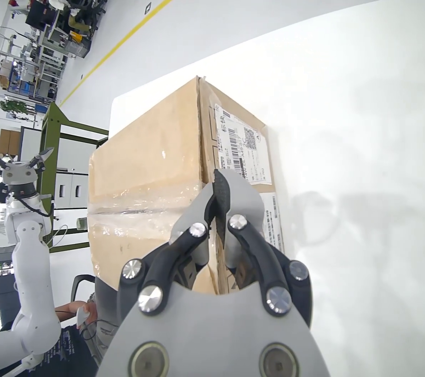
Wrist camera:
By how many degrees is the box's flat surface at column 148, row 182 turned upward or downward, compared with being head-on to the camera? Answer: up by 4°
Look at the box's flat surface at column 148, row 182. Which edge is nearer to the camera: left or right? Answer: right
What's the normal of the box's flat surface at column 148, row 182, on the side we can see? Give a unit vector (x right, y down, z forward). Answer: (-0.64, 0.00, -0.77)
